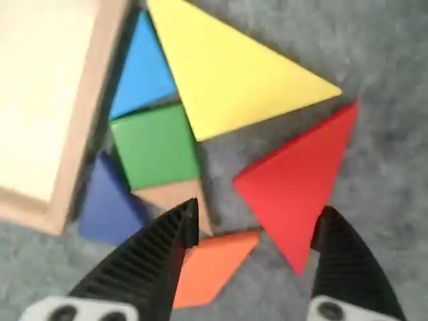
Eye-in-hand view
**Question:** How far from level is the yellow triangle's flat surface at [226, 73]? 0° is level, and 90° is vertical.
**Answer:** 0 deg

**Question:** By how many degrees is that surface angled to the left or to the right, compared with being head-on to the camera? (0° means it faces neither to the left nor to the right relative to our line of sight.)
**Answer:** 3 deg to the right

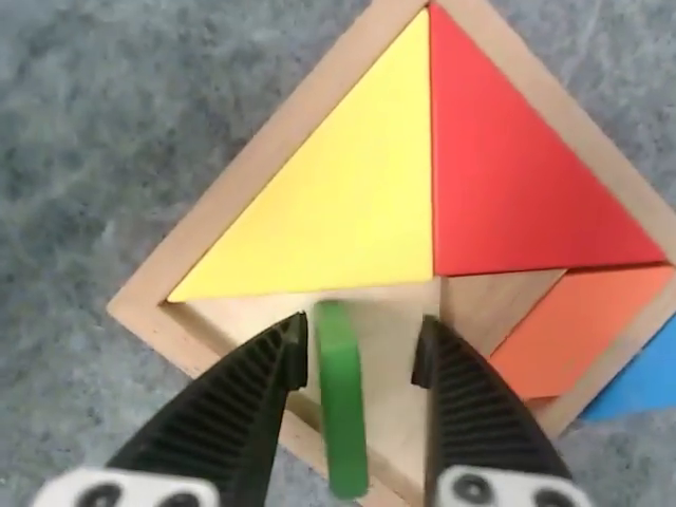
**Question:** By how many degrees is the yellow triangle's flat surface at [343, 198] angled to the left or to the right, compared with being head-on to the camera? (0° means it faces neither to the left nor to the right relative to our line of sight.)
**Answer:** 6 deg to the right

